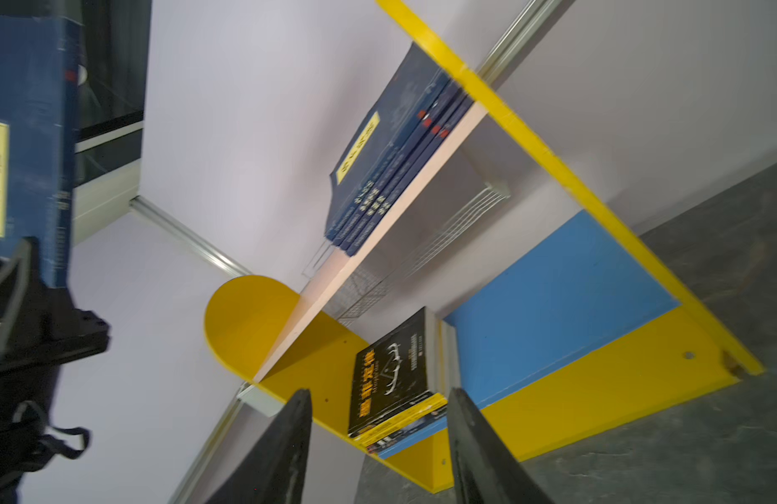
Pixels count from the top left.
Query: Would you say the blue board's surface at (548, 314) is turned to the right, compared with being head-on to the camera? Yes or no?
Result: No
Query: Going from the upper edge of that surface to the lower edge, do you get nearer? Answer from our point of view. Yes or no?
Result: Yes
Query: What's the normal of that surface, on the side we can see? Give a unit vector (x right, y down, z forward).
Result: (-0.78, -0.57, -0.24)
